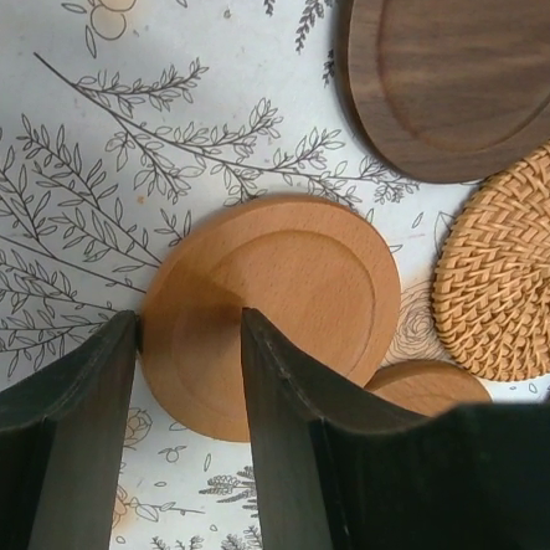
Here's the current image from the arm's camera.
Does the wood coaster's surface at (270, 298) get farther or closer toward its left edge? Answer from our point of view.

closer

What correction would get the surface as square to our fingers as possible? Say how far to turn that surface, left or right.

turn it 14° left

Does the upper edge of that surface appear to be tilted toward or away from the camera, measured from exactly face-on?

toward the camera

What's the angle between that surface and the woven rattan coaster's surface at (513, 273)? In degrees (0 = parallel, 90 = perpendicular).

2°

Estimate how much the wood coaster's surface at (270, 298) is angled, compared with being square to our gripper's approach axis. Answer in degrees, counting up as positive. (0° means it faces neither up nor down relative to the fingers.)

27

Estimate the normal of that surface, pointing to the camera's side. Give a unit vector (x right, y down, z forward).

x=0.36, y=0.41, z=-0.83

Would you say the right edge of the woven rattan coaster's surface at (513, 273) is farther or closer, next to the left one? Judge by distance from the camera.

farther

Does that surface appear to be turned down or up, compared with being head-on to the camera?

down

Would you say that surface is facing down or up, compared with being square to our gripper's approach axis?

up

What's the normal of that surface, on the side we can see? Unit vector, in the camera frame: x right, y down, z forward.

x=0.38, y=0.39, z=-0.84

